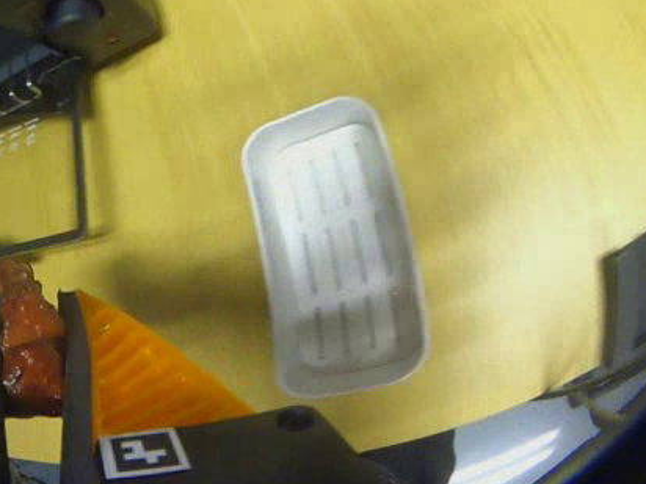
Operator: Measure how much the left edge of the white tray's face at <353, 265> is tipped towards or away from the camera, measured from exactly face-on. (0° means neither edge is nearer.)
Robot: 9 degrees away from the camera
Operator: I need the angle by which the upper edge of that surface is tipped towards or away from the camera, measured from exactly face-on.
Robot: 6 degrees towards the camera
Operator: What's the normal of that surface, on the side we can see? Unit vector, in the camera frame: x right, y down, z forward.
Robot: x=-0.21, y=0.05, z=-0.98
